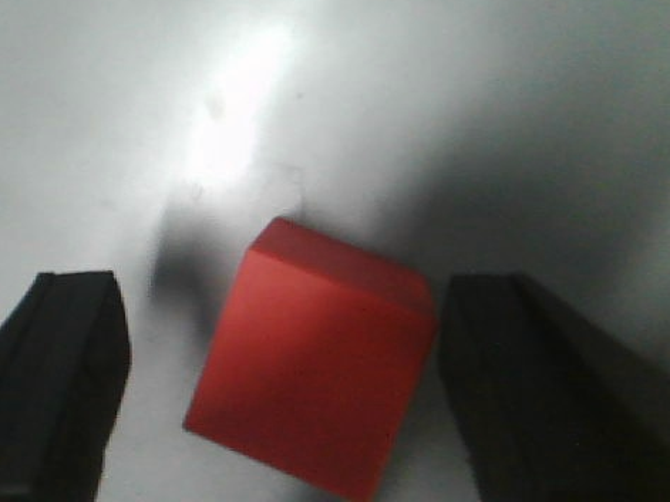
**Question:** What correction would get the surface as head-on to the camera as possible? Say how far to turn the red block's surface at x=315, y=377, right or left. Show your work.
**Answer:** Normal (right, down, forward): x=-0.08, y=0.14, z=-0.99
Result: turn it 7 degrees right

